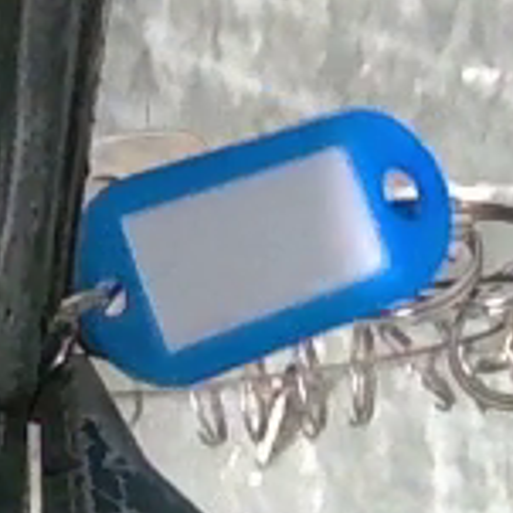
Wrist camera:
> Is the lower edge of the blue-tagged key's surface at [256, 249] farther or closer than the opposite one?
closer
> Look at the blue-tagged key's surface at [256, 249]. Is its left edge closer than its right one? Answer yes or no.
yes
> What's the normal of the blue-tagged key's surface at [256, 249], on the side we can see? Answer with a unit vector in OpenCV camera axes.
[0.22, -0.19, -0.96]
